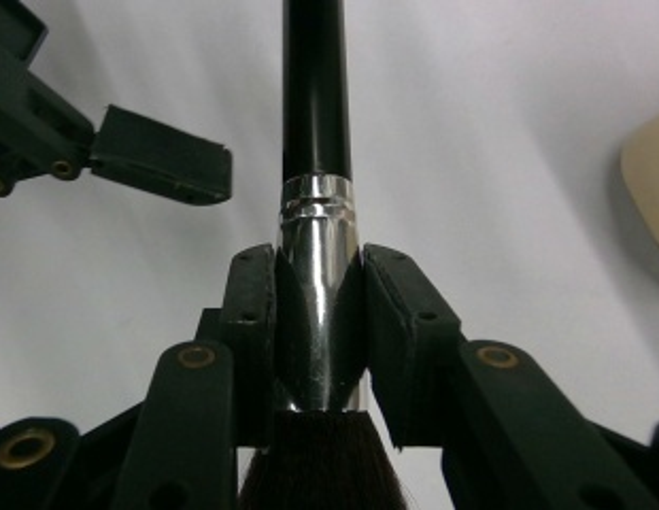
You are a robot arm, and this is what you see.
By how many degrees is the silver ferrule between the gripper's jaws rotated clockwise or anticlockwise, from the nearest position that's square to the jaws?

0°

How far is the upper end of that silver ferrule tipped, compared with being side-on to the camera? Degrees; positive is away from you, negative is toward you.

10

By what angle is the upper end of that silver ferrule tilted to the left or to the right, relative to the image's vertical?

1° left

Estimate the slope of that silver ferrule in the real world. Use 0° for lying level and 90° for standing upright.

9°

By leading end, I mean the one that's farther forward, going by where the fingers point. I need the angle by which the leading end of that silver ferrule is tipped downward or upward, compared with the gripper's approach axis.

58° up

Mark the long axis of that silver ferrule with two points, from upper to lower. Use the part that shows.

(316, 175) and (319, 411)

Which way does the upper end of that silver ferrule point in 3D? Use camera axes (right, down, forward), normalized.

x=-0.02, y=-0.97, z=0.24

